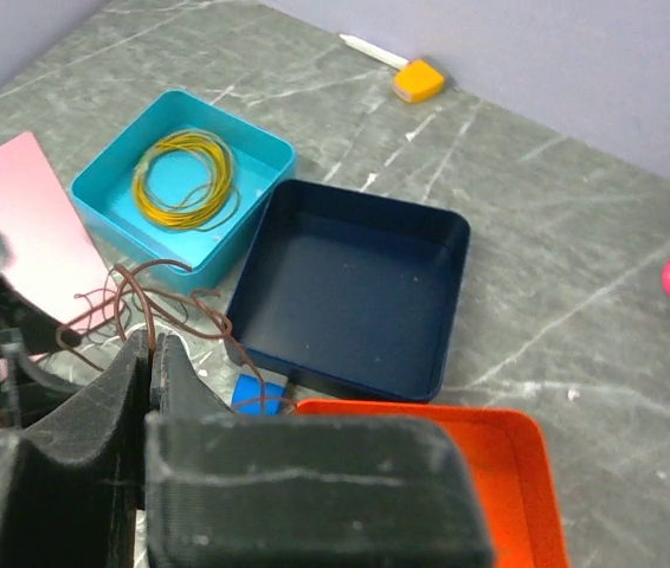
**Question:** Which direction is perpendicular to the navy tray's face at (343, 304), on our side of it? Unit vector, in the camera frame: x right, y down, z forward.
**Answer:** [0.09, -0.45, -0.89]

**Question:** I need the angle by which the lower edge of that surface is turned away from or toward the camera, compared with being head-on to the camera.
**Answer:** 24 degrees toward the camera.

